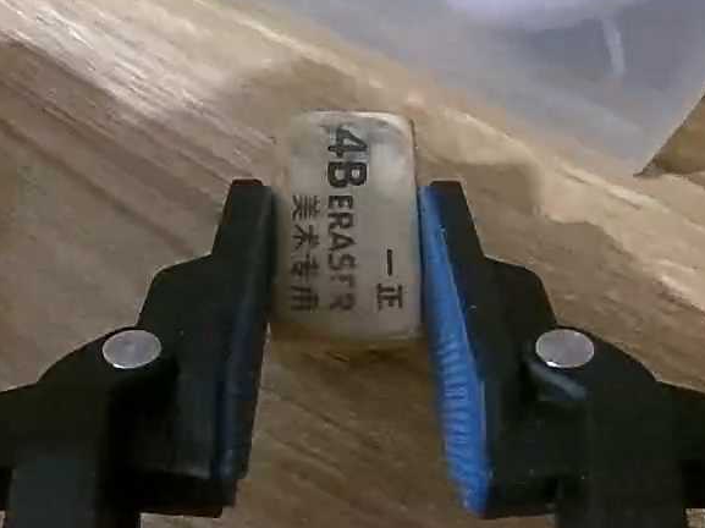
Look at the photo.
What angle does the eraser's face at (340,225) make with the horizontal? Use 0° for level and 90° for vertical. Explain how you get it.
Normal (right, down, forward): (0.00, -0.31, -0.95)
Up: (-0.03, -0.31, -0.95)
Result: 2 deg.
